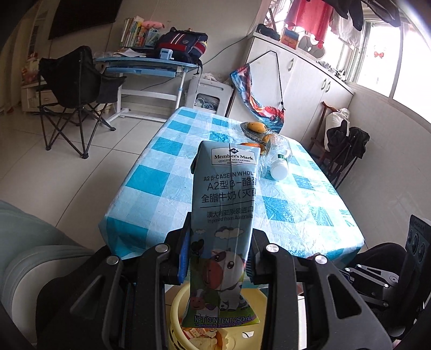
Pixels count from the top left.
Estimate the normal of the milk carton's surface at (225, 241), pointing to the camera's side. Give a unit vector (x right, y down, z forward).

[-0.19, -0.25, -0.95]

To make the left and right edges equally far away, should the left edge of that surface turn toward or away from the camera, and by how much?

Turn it 7 degrees toward the camera

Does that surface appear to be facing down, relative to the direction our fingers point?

No

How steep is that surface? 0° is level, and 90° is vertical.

47 degrees

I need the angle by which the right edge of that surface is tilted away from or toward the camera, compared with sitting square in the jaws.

12 degrees toward

